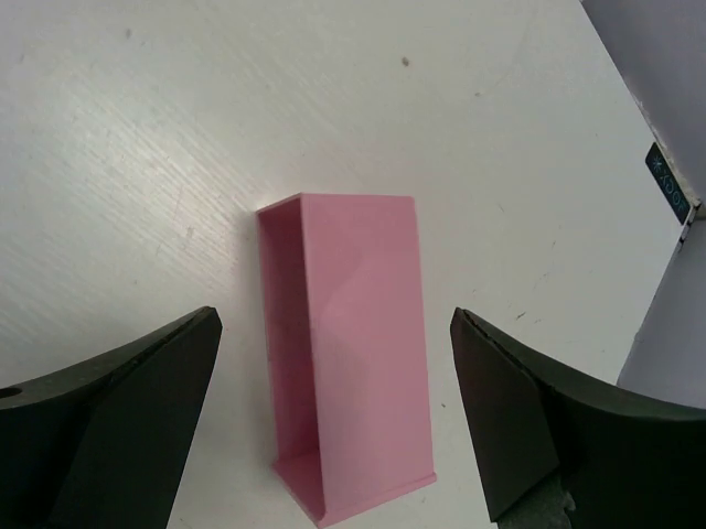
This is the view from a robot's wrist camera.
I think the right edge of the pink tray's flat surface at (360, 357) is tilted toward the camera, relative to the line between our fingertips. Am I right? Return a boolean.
False
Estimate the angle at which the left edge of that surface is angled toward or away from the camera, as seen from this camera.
Toward by 31°
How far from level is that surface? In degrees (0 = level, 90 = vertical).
1°
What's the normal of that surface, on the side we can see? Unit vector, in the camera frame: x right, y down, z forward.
x=0.49, y=-0.01, z=-0.87
